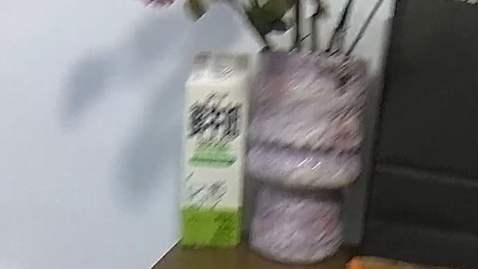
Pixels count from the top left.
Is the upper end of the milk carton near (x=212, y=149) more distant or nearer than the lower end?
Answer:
Nearer.
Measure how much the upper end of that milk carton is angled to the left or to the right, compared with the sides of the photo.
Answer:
4 deg right.
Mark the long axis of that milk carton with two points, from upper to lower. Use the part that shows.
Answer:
(x=220, y=53) and (x=207, y=246)
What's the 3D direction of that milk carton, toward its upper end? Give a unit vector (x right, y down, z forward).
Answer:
[0.07, -0.99, -0.13]
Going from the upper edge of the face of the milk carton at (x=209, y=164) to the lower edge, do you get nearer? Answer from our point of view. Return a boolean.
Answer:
False
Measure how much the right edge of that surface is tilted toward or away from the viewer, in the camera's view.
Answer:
5 deg toward.
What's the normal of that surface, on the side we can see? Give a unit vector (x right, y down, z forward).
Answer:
[-0.03, 0.14, -0.99]
